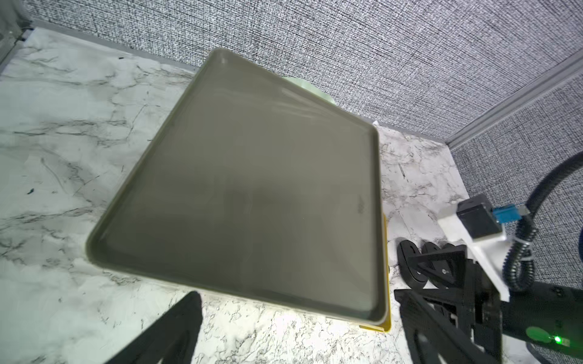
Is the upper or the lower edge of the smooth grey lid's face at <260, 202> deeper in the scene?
upper

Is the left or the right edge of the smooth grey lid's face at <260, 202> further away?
right

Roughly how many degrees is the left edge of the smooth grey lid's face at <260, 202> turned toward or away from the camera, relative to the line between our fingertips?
21 deg toward

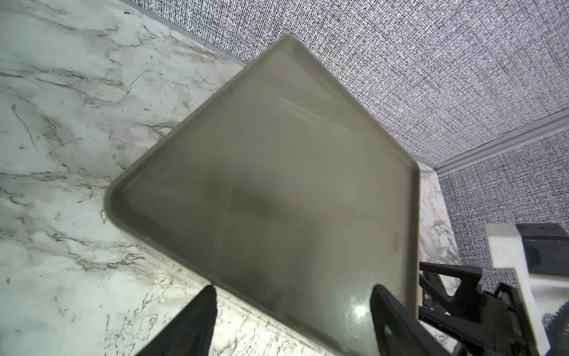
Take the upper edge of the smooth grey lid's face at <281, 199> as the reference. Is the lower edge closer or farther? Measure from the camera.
closer

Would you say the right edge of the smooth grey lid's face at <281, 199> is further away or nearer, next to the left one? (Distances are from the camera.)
further away

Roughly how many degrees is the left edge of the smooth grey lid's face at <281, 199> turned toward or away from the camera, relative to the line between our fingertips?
27 deg toward

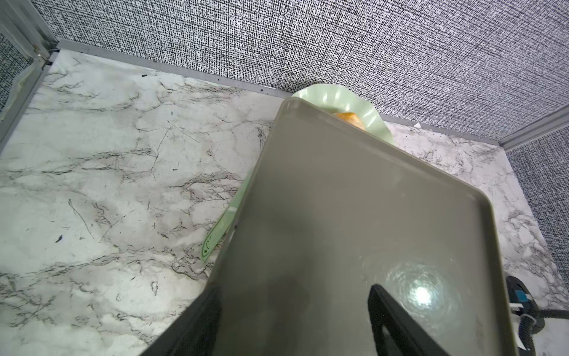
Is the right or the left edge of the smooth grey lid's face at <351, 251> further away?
right

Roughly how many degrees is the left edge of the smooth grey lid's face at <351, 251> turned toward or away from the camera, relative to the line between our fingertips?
16 deg toward

